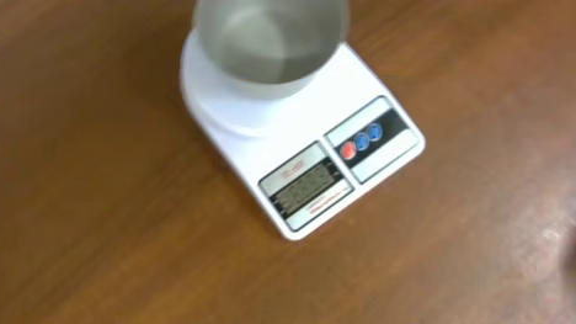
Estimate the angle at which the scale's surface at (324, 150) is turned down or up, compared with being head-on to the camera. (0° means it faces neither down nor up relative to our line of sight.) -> Up by 17°
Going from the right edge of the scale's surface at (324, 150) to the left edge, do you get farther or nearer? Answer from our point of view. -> Nearer
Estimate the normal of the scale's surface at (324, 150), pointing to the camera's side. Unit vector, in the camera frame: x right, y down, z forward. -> (0.13, -0.26, -0.96)
